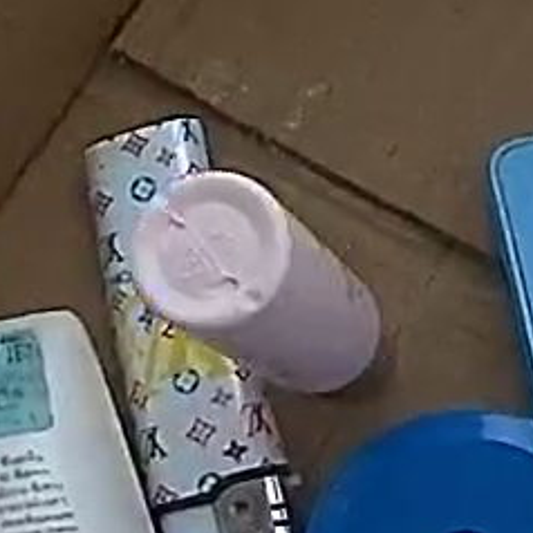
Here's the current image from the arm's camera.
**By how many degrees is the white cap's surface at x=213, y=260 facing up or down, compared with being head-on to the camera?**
12 degrees up.

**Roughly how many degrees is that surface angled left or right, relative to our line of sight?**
16 degrees left.

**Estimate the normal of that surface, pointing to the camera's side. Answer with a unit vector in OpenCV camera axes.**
x=-0.24, y=-0.19, z=-0.95

